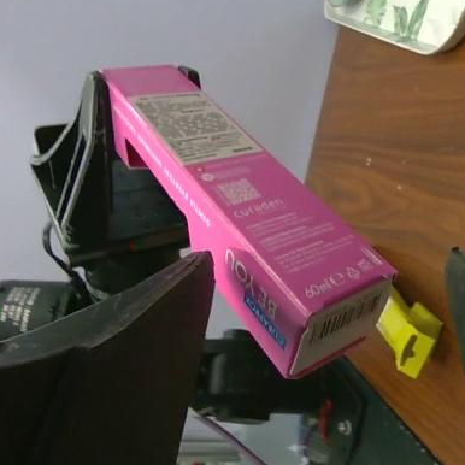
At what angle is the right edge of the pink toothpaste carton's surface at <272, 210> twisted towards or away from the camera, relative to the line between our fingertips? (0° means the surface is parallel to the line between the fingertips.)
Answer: 8° away from the camera
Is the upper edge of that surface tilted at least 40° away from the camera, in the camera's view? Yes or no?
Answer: Yes
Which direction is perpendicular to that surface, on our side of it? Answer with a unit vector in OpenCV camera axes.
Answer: x=0.01, y=-0.73, z=-0.68
